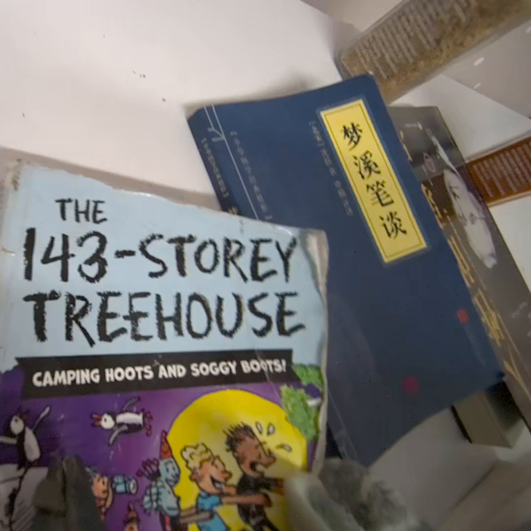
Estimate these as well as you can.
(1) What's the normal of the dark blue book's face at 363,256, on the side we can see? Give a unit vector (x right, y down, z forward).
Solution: (0.71, -0.23, -0.66)
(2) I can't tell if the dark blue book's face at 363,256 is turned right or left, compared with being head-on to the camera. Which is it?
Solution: right
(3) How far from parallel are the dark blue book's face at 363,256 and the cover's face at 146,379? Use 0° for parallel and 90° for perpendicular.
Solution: 1°
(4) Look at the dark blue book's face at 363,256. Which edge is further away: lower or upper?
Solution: upper
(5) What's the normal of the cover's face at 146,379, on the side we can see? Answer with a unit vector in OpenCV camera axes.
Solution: (0.72, -0.21, -0.66)
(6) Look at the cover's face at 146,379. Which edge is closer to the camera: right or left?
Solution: left
